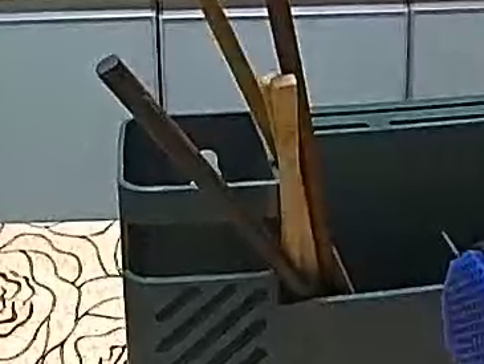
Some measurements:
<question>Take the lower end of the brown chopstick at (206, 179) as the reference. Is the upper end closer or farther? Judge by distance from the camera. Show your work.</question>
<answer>Ends: upper (100, 61); lower (311, 297)
Axis, lower to upper (right, down, forward): [-0.48, -0.57, -0.67]
Result: Closer.</answer>
